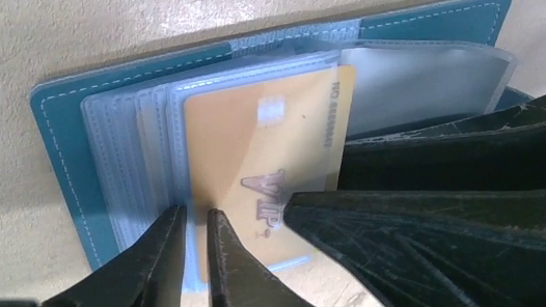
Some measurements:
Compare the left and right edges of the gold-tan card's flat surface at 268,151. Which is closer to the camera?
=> The left edge.
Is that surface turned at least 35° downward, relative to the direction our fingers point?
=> Nope.
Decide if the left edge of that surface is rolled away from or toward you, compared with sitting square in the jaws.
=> Toward me.
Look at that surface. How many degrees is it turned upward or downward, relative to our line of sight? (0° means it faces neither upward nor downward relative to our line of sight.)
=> 37° downward.
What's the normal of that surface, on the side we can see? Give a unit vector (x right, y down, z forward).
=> [0.37, 0.57, -0.74]
